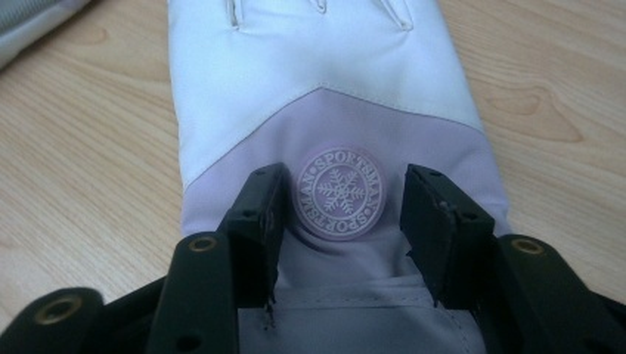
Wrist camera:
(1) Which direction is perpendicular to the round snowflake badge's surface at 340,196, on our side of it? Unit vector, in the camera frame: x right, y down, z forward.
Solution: [0.01, -0.10, -0.99]
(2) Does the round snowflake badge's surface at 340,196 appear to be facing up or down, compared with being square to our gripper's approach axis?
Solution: Up
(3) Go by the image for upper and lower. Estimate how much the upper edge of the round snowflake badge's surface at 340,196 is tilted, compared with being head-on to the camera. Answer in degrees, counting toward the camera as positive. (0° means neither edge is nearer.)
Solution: -2
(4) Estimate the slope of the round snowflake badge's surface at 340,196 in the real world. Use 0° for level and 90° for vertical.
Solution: 16 deg
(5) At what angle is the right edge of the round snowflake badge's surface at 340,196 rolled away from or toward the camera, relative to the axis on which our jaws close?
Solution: 0 deg
